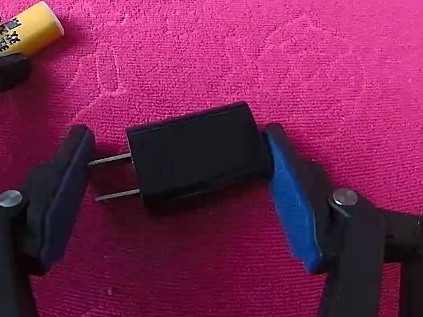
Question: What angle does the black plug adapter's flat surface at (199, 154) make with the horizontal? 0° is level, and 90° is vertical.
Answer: 1 degree

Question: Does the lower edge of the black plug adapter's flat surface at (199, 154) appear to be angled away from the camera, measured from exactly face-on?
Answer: no

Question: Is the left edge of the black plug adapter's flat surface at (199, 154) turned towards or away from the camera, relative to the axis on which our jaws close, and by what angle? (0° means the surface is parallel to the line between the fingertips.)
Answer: 2 degrees away

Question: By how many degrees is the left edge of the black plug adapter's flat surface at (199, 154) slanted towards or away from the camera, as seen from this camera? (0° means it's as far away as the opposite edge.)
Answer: 2 degrees towards

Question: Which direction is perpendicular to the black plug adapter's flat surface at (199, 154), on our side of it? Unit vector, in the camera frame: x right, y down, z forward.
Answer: [0.06, -0.31, -0.95]

